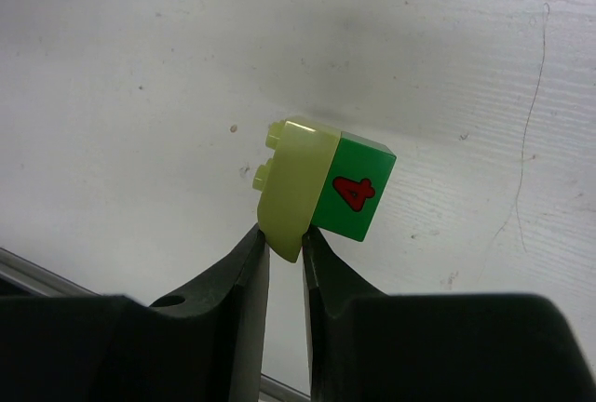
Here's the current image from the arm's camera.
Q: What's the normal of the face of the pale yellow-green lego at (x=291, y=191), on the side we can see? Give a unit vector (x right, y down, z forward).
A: (-0.10, 0.38, -0.92)
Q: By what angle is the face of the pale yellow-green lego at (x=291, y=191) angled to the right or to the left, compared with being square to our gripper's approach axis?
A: to the left by 6 degrees
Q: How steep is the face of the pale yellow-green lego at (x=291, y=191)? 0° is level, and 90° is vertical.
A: 15 degrees
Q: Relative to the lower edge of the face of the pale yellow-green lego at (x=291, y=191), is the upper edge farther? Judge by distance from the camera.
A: no
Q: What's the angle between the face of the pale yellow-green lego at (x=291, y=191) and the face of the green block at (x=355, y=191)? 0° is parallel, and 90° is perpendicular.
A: 1 degree
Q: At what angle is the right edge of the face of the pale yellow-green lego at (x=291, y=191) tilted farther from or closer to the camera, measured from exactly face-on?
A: closer to the camera by 7 degrees
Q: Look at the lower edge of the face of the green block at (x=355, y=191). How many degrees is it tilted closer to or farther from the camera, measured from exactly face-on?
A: farther from the camera by 21 degrees
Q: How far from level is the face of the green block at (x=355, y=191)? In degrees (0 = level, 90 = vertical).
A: 17 degrees
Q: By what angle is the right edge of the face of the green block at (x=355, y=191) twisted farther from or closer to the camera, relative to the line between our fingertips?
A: closer to the camera by 4 degrees
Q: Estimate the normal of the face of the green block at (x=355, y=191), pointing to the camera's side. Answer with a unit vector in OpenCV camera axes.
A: (-0.08, 0.38, -0.92)
